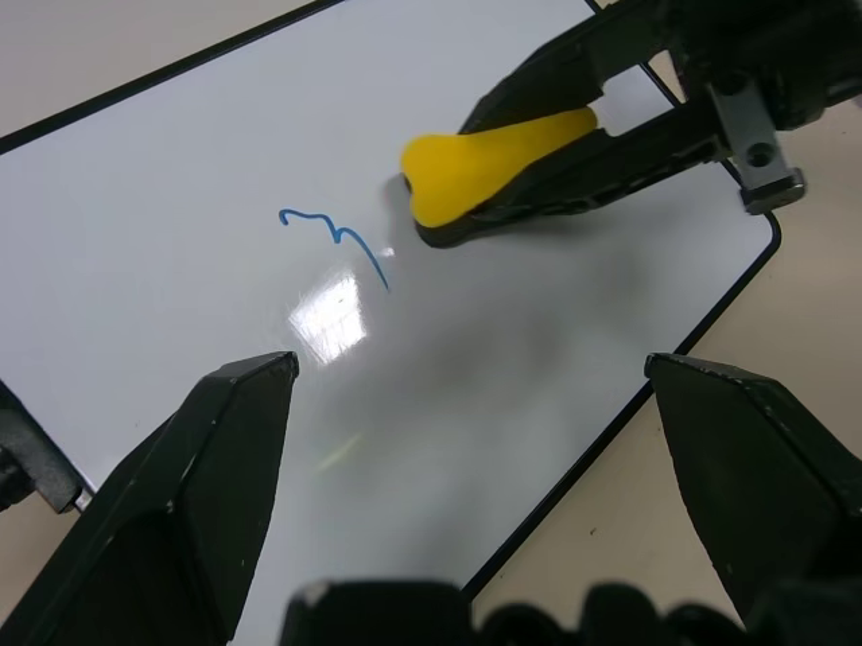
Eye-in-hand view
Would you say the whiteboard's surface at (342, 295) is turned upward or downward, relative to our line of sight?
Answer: up
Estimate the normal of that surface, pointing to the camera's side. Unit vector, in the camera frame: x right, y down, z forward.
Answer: [0.28, -0.27, -0.92]
